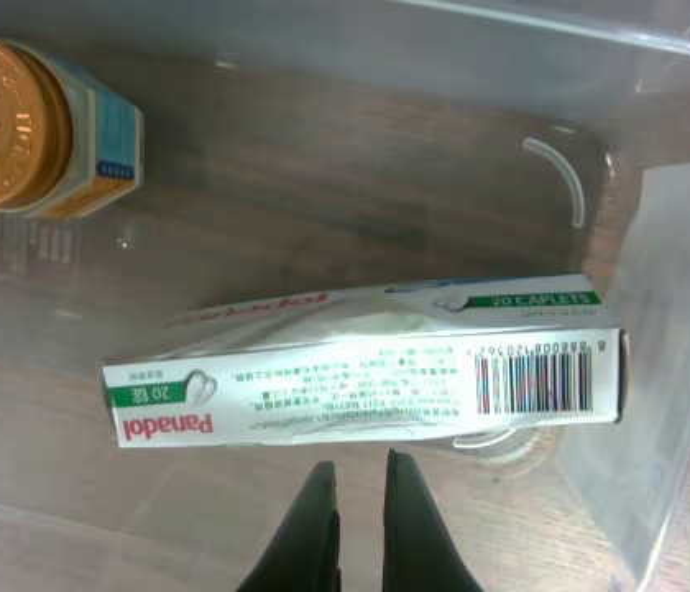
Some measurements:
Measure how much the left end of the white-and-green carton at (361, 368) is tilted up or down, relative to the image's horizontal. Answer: 6° down
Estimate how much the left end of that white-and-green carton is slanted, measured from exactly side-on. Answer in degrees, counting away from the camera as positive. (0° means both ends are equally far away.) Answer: 5
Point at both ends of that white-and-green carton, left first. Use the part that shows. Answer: (103, 396) and (625, 338)
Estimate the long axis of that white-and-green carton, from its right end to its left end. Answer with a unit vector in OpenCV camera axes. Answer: (-0.99, 0.12, 0.08)
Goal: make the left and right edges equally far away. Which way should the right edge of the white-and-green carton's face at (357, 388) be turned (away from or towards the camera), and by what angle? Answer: turn it 3° away from the camera
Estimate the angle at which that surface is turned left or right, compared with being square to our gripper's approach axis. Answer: 5° left
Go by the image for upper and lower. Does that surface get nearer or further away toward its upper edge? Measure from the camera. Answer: nearer
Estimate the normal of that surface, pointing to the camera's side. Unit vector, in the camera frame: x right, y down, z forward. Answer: (-0.08, 0.18, -0.98)
